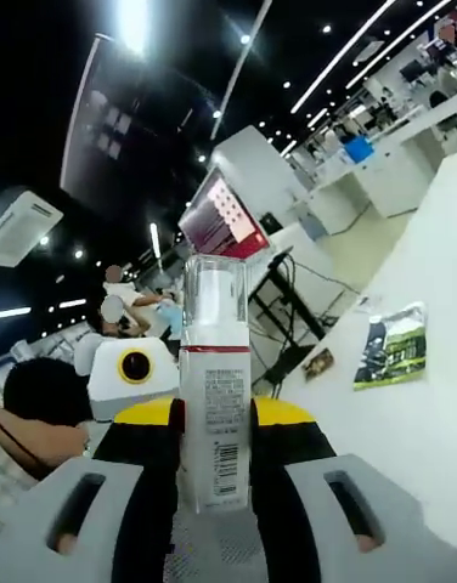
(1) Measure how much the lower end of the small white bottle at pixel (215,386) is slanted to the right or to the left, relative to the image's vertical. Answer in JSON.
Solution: {"direction": "none", "degrees": 0}
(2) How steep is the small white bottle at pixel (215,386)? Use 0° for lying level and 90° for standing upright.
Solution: 45°
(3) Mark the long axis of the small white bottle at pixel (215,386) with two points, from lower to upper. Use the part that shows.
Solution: (214,513) and (216,255)
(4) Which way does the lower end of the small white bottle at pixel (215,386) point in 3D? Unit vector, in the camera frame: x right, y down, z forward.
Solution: (0.01, 0.98, -0.20)
